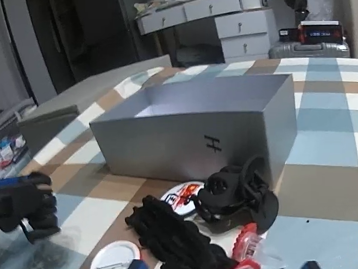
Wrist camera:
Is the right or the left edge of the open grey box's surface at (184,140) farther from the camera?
Left
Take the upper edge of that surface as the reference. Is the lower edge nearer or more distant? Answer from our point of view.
More distant
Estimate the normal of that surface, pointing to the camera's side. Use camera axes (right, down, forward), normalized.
x=-0.53, y=0.46, z=-0.71
